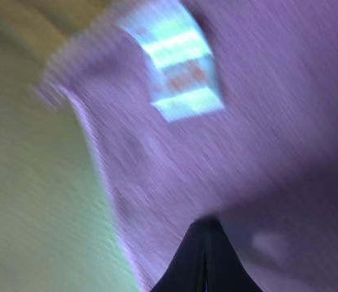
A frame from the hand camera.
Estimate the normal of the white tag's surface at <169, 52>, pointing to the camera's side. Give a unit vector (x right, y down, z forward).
(-0.53, 0.09, -0.84)

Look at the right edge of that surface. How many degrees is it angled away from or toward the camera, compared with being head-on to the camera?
33° toward the camera

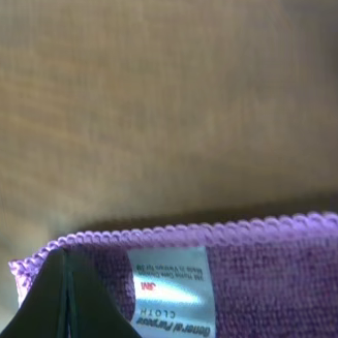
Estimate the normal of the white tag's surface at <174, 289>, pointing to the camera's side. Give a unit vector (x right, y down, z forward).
(-0.07, -0.18, -0.98)

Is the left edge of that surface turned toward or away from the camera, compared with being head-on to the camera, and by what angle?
4° away from the camera

